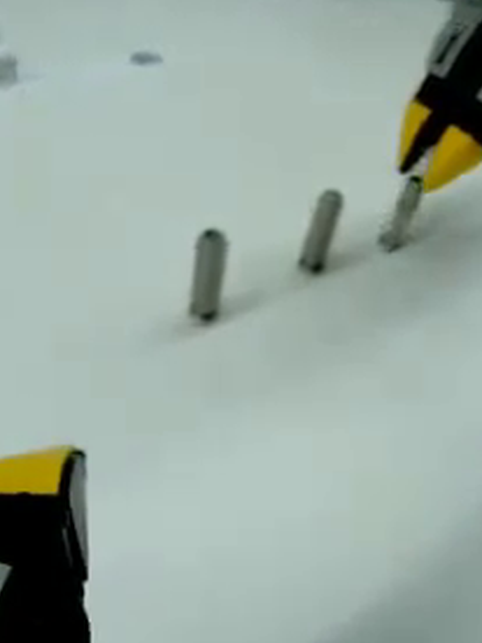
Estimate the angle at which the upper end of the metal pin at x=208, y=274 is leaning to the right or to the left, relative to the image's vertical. 7° right
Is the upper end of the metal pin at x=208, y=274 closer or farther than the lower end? closer
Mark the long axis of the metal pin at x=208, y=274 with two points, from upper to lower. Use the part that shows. x=214, y=229 and x=203, y=320
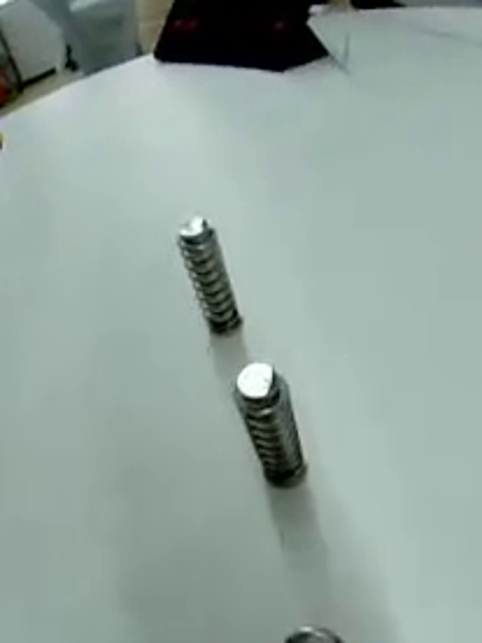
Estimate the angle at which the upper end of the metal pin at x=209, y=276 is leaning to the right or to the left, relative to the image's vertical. 19° left
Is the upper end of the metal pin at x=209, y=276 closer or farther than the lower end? closer
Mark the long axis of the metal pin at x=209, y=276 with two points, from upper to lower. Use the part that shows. x=190, y=220 and x=228, y=332
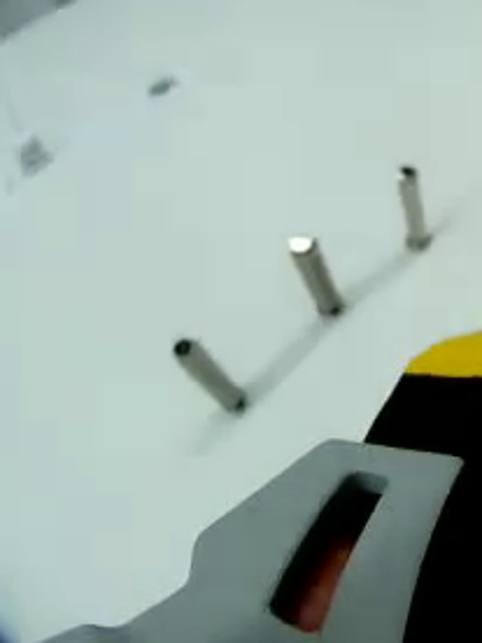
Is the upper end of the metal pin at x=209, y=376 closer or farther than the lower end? closer
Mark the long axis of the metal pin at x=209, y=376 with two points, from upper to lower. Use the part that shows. x=178, y=341 and x=243, y=409
